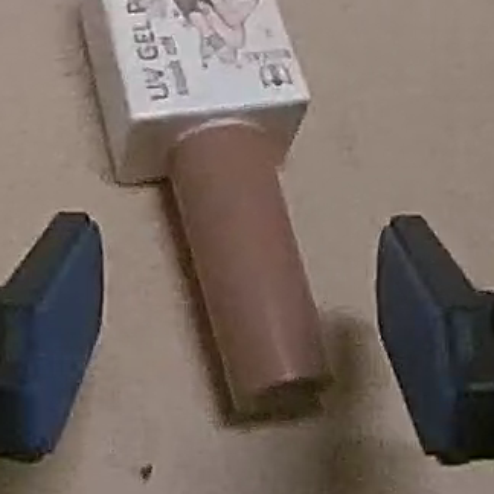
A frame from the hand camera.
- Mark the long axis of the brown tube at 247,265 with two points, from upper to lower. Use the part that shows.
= 205,124 and 290,405
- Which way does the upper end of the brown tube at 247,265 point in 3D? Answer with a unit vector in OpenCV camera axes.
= (-0.27, -0.91, 0.31)
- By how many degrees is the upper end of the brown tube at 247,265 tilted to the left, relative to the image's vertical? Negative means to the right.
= 17
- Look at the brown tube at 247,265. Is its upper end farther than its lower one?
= Yes
